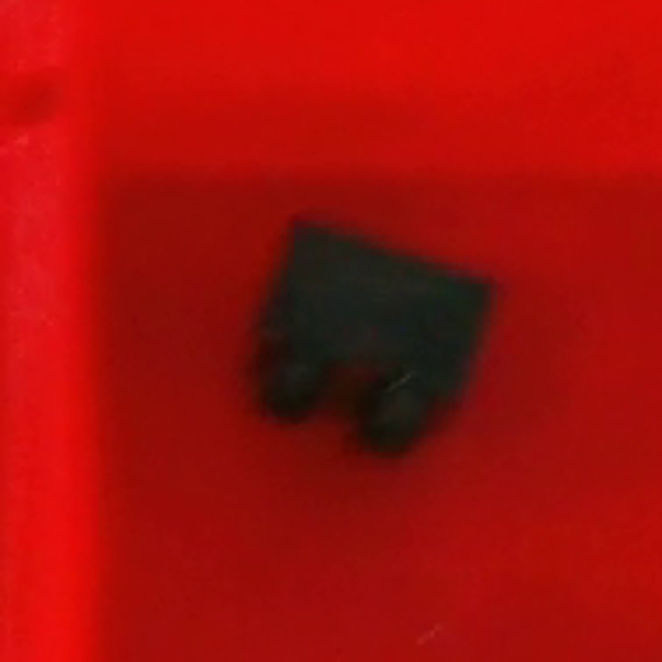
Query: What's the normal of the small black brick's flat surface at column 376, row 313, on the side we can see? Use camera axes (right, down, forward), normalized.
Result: x=0.14, y=-0.22, z=-0.96
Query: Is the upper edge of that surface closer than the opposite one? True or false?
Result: false
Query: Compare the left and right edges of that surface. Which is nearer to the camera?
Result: left
